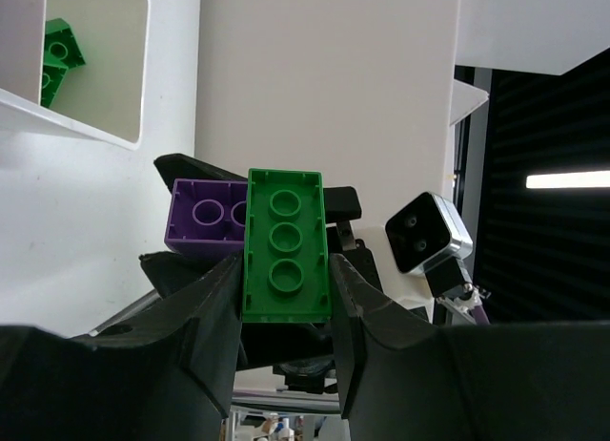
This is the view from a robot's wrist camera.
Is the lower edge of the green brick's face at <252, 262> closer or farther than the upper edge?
closer
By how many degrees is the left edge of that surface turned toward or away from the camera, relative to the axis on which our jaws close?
toward the camera by 8°
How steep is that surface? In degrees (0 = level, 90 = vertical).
85°
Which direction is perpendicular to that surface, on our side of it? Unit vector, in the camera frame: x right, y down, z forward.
[0.12, -0.53, -0.84]
